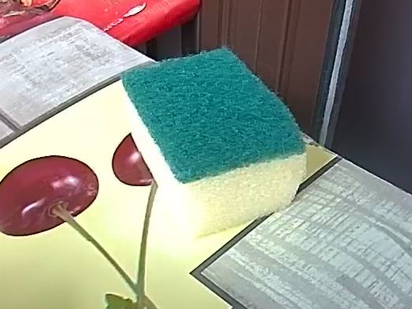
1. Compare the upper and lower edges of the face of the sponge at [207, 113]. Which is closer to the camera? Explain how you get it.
Normal (right, down, forward): [-0.05, -0.70, -0.71]
Result: Lower.
